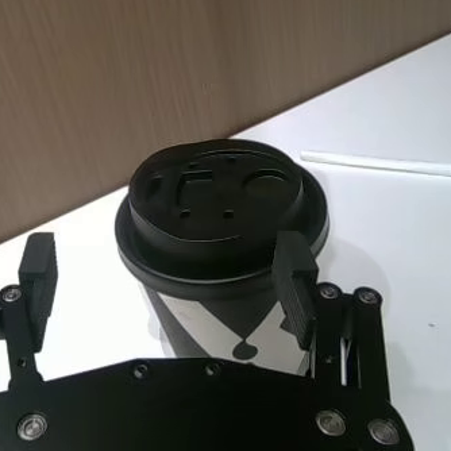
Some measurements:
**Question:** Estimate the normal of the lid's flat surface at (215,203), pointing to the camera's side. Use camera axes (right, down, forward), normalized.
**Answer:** [-0.07, -0.74, -0.66]

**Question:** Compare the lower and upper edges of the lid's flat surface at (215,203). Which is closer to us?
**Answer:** The lower edge.

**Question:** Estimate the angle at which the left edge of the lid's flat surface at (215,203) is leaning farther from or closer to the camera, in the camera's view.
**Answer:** 7 degrees farther from the camera.

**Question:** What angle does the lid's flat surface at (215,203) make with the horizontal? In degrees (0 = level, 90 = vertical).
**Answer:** 2 degrees.

